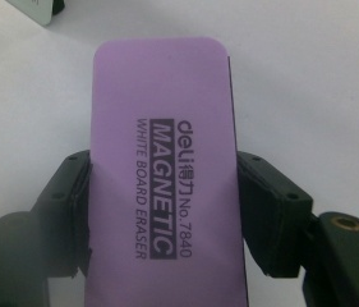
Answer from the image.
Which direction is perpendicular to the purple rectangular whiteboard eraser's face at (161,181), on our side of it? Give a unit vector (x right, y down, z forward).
(0.08, -0.18, -0.98)
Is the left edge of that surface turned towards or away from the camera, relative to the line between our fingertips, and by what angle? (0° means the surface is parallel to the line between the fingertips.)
5° away from the camera
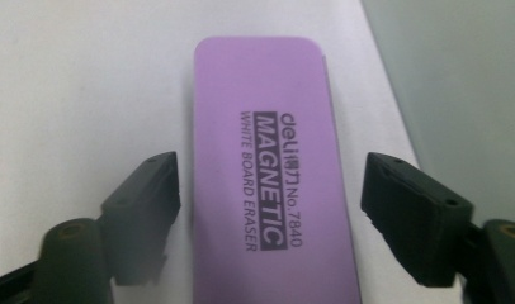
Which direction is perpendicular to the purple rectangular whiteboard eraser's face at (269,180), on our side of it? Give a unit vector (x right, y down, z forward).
(0.08, -0.29, -0.95)
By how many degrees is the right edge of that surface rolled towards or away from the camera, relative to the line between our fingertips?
2° away from the camera
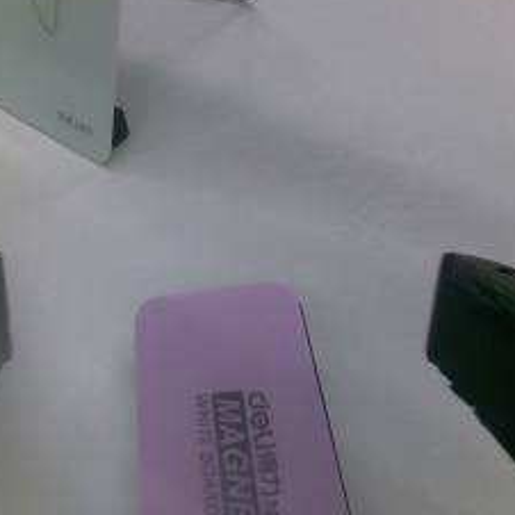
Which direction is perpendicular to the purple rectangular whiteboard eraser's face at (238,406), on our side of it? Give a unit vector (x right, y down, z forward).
(0.03, -0.53, -0.85)
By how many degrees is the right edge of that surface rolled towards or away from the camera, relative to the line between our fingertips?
7° towards the camera
